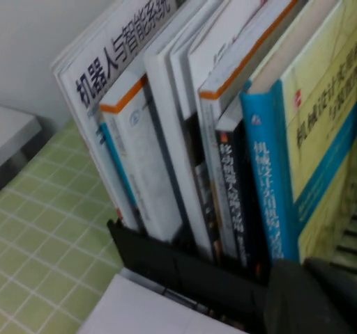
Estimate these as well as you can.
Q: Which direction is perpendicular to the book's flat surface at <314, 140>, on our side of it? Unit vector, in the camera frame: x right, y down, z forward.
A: [0.80, 0.24, -0.55]
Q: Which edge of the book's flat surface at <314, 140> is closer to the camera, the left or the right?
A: left
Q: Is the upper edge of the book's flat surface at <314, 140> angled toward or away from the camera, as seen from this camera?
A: toward
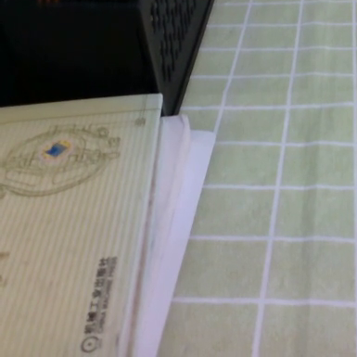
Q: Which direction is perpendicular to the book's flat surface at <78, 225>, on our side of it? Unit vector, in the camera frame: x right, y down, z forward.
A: [-0.16, -0.71, -0.69]
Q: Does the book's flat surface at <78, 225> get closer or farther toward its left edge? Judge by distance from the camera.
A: farther
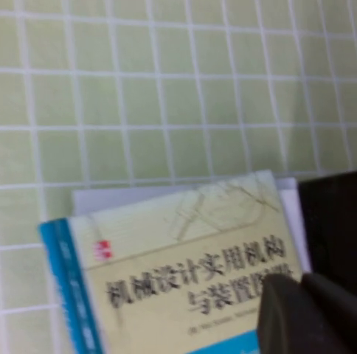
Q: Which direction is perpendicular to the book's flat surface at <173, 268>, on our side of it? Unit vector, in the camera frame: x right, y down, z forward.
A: [0.39, -0.23, -0.89]
